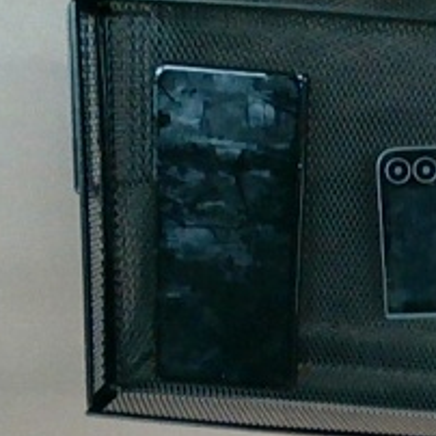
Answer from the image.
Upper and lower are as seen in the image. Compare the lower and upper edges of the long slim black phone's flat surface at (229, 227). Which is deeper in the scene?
The lower edge.
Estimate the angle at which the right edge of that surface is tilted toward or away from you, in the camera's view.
19° toward me.
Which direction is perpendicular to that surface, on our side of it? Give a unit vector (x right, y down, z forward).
[-0.33, 0.15, -0.93]
